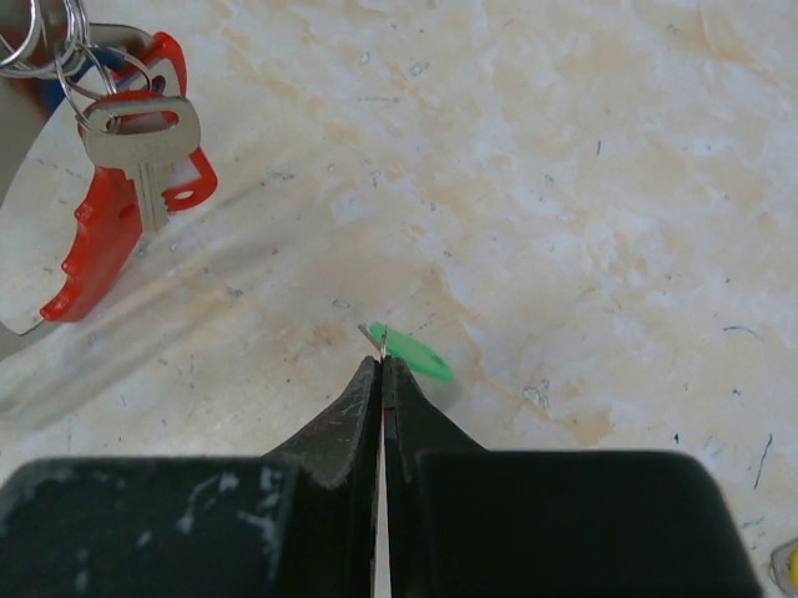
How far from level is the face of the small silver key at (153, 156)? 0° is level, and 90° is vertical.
81 deg
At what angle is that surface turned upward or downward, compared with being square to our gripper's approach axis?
20 deg downward
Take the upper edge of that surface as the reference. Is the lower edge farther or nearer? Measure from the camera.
farther
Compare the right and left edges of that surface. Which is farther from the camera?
the right edge
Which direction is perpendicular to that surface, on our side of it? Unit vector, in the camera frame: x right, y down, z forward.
x=0.54, y=0.80, z=-0.28
